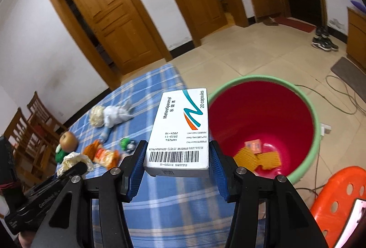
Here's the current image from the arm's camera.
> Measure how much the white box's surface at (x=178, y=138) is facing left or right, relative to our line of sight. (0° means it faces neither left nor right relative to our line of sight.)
Left by 12°
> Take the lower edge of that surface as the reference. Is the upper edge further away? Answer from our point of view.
Yes
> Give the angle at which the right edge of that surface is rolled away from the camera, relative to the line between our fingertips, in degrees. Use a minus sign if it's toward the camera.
-10
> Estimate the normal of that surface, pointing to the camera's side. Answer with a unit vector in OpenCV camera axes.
x=-0.16, y=-0.58, z=-0.80
